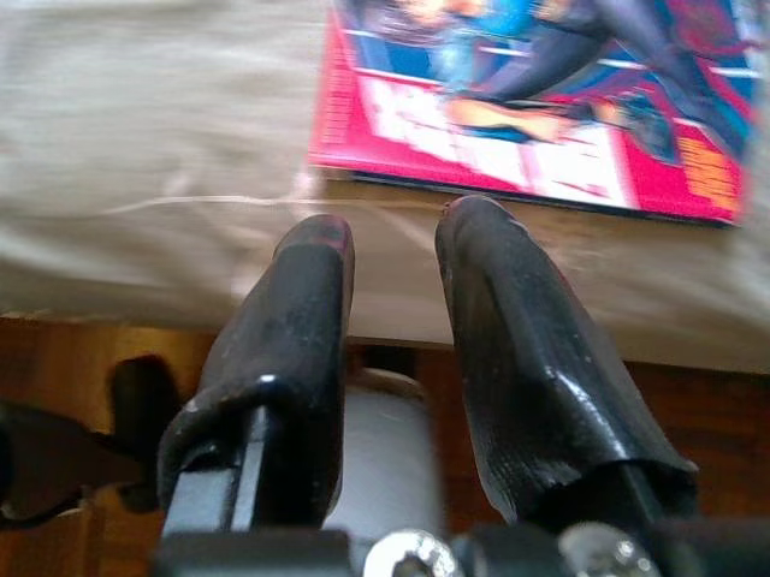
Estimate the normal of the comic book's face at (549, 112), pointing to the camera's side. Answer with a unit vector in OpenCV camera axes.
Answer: [-0.04, 0.01, -1.00]
